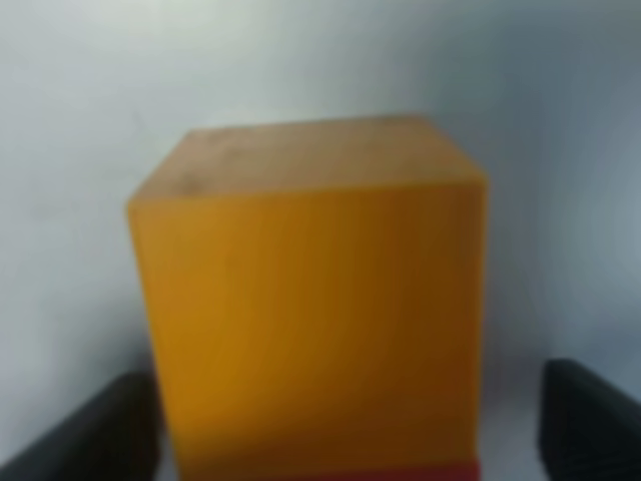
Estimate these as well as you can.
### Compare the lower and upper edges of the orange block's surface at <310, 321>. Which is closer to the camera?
The upper edge.

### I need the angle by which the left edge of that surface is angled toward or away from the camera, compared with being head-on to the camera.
4° toward the camera.

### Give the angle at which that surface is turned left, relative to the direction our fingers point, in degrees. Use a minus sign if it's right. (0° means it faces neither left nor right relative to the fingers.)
-4

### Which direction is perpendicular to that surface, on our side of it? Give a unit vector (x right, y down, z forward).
[0.07, 0.35, -0.93]

